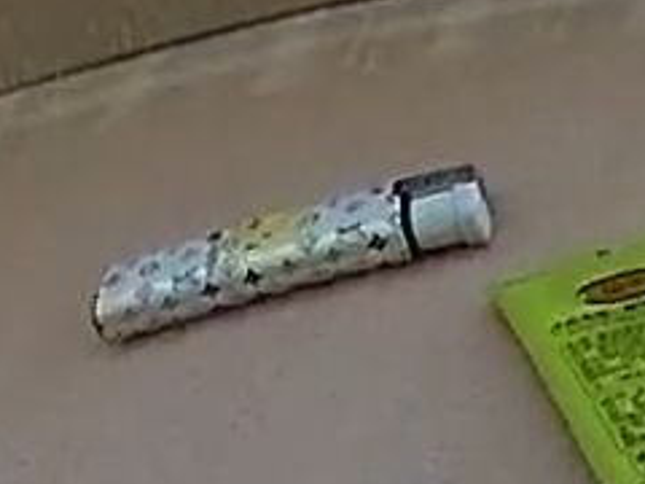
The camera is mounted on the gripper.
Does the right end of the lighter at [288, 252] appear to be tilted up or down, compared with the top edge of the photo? Up
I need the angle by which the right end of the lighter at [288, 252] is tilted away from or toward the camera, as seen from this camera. 17 degrees toward
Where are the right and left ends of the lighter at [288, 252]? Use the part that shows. [490, 200] and [89, 316]
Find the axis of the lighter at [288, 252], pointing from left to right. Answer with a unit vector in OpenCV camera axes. (0.92, -0.29, -0.26)
